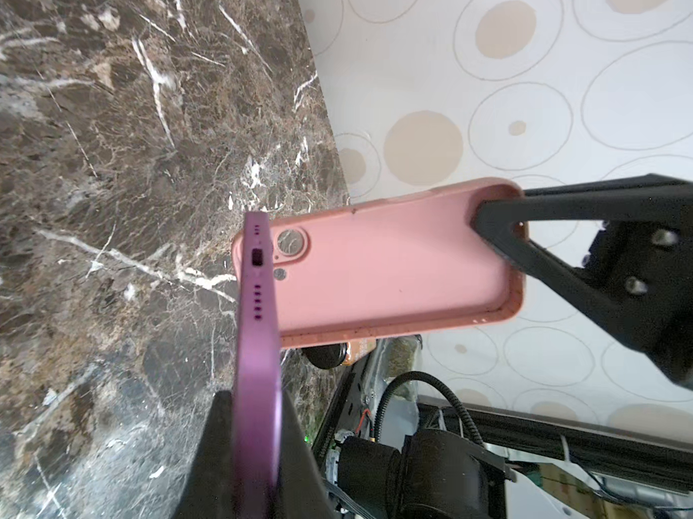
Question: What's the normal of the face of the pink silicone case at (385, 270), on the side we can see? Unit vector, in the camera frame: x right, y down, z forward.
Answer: [0.19, 0.46, -0.87]

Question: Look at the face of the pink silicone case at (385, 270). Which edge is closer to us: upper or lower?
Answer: upper

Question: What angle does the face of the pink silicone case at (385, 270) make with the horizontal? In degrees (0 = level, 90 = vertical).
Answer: 61°

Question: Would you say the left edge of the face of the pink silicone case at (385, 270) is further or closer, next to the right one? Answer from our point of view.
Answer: closer

